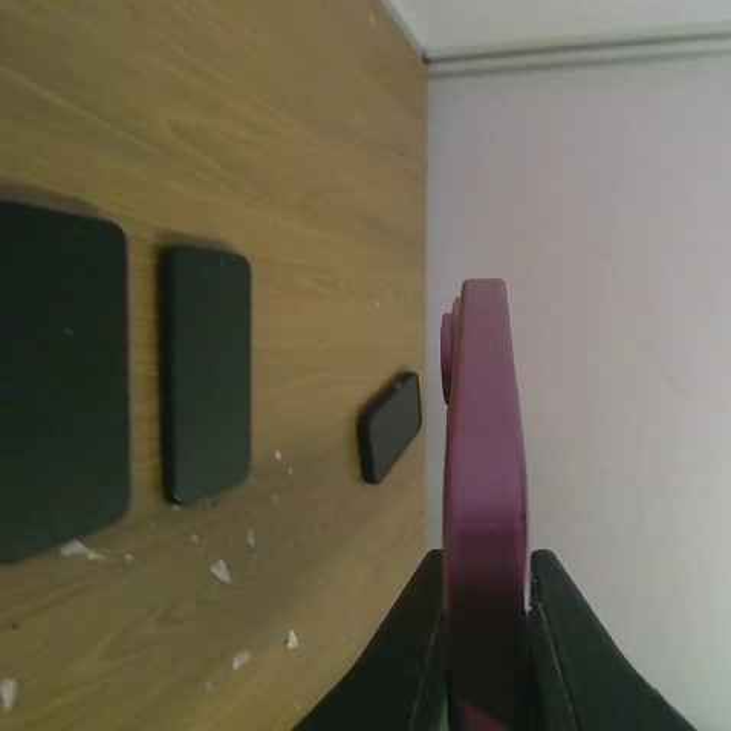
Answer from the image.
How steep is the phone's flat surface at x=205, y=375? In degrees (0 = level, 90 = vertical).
1°
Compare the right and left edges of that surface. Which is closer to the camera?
The left edge
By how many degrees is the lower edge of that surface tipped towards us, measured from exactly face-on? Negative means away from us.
-4
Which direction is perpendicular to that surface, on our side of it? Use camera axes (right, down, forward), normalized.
[0.91, 0.04, -0.42]
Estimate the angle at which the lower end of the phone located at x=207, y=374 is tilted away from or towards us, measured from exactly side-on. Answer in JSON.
{"direction": "away", "degrees": 4}
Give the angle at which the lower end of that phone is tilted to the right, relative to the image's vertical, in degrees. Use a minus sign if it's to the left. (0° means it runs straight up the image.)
0
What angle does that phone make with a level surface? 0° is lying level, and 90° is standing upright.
1°
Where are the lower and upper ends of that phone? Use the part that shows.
x=206, y=501 and x=208, y=246
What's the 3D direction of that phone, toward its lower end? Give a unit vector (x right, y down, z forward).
[-0.02, 1.00, 0.04]
